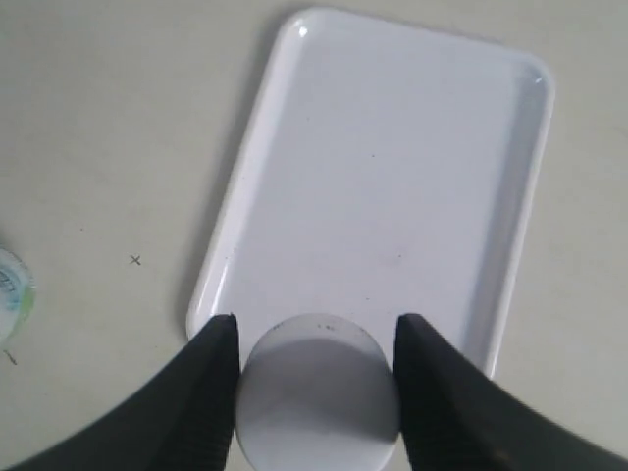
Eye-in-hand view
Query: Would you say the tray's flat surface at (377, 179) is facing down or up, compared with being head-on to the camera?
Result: Up.
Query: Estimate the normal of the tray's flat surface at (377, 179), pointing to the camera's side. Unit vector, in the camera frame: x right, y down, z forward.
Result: x=-0.07, y=-0.13, z=-0.99
